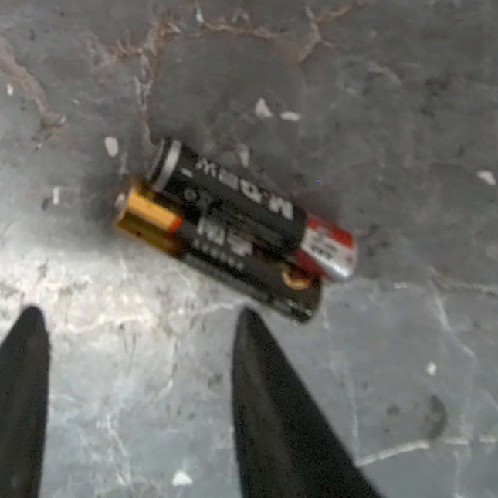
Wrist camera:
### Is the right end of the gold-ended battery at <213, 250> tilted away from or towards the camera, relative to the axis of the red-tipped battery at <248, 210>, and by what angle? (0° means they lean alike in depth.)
away by 3°

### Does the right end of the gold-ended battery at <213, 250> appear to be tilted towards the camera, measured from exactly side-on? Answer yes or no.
no

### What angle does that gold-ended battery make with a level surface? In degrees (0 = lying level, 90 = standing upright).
1°

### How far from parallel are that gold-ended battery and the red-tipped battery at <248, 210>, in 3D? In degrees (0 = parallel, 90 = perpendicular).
3°

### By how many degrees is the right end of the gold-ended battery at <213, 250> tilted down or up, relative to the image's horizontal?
down by 26°

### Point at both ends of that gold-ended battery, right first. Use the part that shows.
<319, 303> and <118, 203>

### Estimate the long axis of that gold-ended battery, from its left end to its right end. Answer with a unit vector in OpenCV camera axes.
x=0.87, y=0.36, z=0.34

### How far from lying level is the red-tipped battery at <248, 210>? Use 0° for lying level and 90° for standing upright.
4°

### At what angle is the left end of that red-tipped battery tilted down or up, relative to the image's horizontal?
up by 26°

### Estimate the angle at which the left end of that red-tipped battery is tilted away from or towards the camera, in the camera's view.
towards by 16°

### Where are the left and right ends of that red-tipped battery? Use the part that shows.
<152, 163> and <356, 264>

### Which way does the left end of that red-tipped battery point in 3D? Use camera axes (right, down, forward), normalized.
x=-0.88, y=-0.37, z=-0.29

